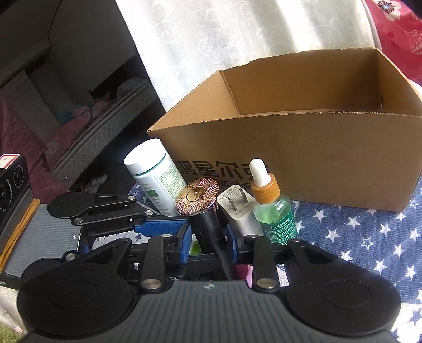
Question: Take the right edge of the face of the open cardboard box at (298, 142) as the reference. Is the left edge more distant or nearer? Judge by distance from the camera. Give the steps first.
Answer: Normal (right, down, forward): [-0.46, 0.74, -0.49]
Result: More distant.

